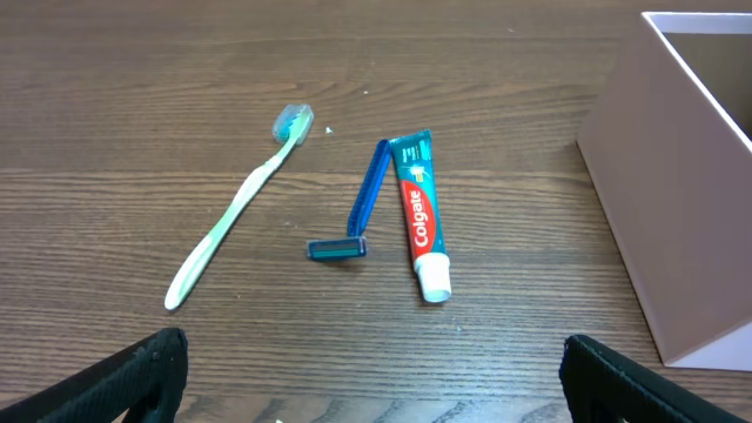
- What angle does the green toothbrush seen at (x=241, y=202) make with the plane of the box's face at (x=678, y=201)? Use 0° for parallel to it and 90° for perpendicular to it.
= 16 deg
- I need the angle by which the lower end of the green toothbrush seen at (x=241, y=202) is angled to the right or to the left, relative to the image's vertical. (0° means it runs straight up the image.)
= 36 deg left
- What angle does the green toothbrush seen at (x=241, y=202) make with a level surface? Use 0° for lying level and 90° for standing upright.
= 2 deg
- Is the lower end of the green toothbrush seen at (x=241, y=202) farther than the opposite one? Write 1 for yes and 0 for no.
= 0
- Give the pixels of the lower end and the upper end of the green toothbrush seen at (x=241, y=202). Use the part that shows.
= (x=164, y=307) and (x=310, y=106)
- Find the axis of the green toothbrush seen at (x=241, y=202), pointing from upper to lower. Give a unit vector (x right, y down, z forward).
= (-0.35, 0.76, -0.56)
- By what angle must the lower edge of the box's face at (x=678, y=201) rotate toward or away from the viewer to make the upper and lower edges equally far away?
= turn it 5 deg away from the viewer
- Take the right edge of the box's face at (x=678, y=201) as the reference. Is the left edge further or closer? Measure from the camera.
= further
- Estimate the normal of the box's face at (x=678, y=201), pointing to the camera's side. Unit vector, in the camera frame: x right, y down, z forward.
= (-1.00, -0.04, 0.06)
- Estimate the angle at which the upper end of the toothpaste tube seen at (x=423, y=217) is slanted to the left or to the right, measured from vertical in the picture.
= 10 deg left
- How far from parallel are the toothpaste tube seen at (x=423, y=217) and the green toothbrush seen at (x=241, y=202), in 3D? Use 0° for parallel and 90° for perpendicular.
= 24 deg
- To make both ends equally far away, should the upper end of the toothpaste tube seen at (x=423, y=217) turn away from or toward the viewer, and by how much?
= turn it 40 deg toward the viewer
